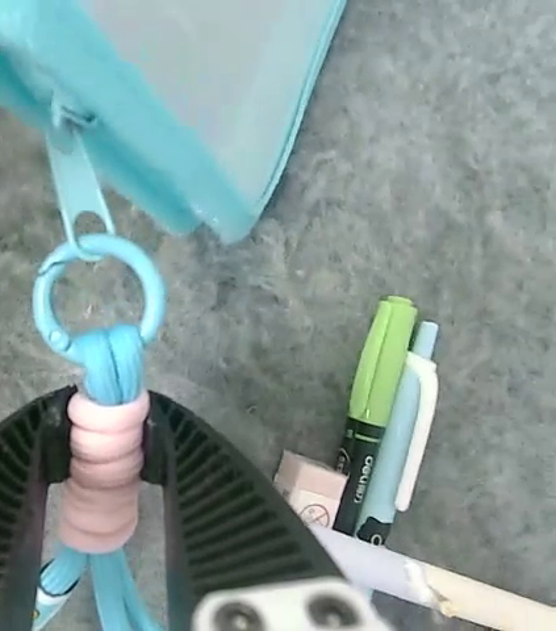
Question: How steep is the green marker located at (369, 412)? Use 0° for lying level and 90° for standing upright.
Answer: 1°

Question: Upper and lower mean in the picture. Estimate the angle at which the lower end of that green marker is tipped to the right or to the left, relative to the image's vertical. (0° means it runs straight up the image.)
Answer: 13° left

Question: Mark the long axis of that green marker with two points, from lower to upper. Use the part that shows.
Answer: (342, 532) and (396, 296)

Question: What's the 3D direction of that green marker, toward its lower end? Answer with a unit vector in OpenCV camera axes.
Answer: (-0.22, 0.98, -0.05)

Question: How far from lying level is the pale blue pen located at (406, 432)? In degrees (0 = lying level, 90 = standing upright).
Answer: 4°

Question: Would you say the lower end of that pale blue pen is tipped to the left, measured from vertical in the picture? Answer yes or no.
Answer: Yes

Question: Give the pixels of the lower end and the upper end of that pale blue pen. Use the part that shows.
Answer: (376, 545) and (435, 322)

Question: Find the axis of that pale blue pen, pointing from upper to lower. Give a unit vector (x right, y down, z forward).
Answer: (-0.26, 0.96, -0.12)

